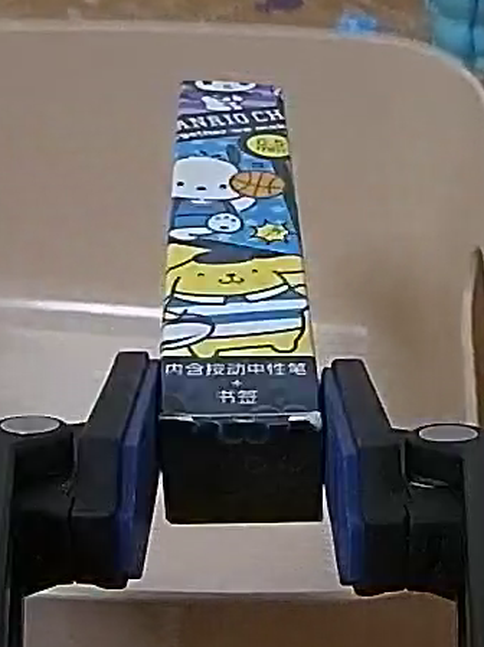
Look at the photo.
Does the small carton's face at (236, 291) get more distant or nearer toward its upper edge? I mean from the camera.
more distant
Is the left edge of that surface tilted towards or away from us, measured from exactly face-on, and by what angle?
away from us by 2 deg
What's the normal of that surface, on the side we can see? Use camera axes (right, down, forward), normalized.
(-0.01, -0.79, -0.61)
